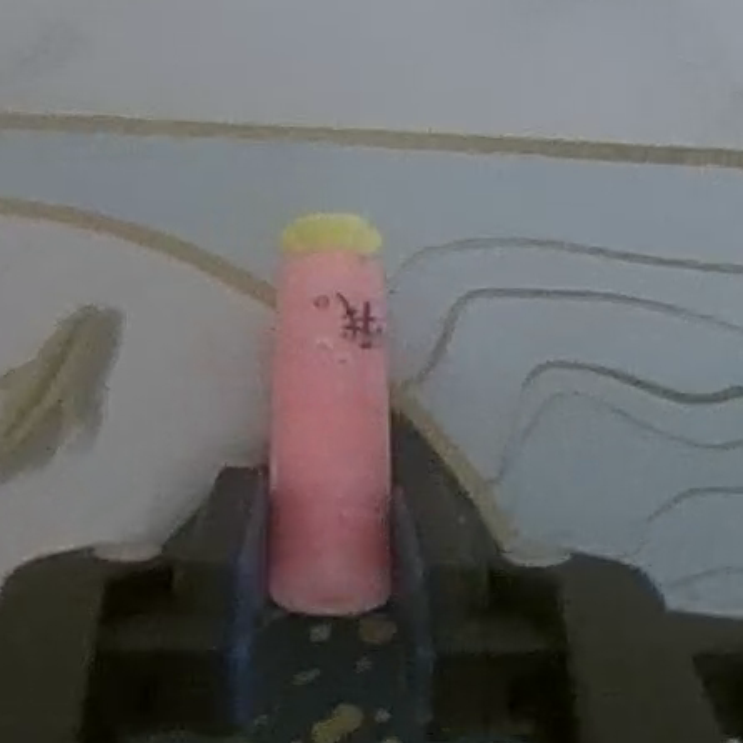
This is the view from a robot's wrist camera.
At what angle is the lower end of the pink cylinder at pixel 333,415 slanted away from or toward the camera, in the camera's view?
toward by 37 degrees
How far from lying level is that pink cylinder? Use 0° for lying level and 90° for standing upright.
10 degrees
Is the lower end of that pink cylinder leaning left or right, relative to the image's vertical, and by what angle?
left by 1 degree
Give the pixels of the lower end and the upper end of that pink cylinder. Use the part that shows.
331,615 and 335,215
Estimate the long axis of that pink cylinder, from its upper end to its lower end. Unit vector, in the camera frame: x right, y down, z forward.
x=0.01, y=0.78, z=-0.62
